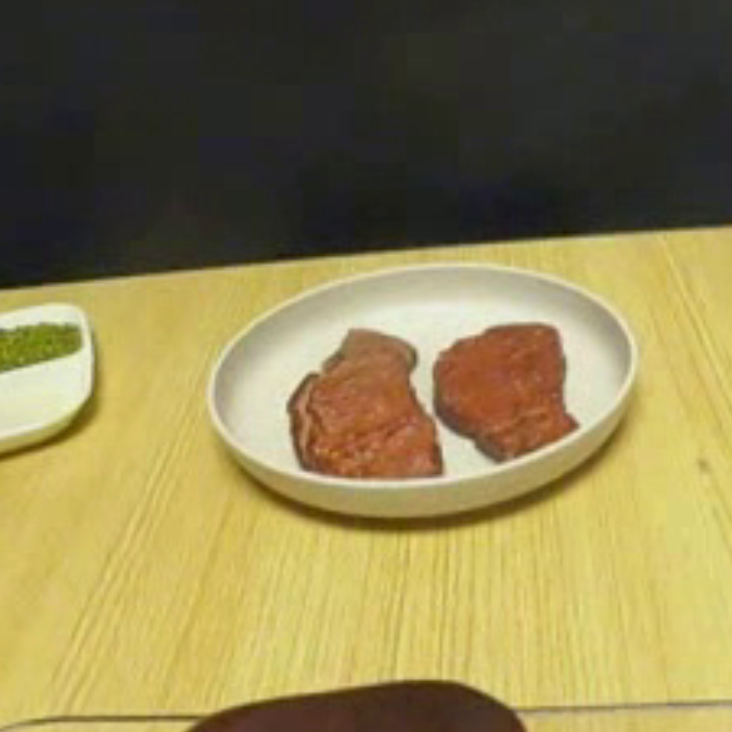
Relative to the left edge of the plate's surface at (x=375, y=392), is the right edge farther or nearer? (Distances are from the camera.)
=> Nearer
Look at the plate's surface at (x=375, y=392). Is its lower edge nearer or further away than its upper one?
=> Nearer
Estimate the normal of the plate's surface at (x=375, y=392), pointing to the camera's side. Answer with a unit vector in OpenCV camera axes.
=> [-0.15, -0.84, -0.52]
